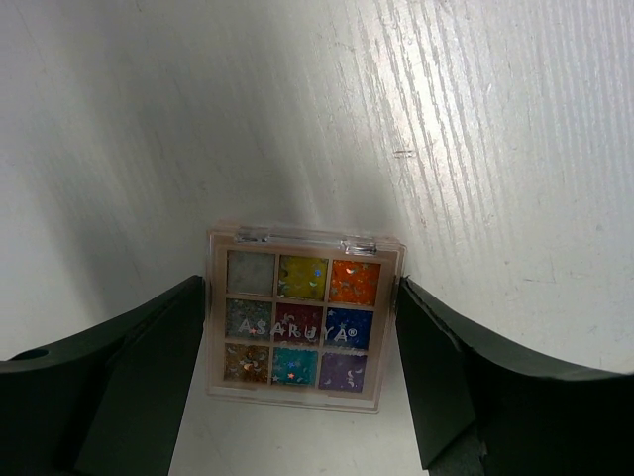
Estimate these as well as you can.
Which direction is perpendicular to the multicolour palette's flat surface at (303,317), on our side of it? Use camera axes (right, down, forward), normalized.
[0.00, 0.25, -0.97]

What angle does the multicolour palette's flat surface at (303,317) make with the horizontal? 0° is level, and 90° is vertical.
2 degrees

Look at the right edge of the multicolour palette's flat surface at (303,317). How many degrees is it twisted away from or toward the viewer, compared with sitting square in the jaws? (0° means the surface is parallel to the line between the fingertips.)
0 degrees

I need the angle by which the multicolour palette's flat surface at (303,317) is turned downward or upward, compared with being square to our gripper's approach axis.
35 degrees upward

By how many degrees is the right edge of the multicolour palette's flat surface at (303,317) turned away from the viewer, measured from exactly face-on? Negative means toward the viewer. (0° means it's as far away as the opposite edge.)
-2

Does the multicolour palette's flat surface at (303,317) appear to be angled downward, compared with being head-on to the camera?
Yes

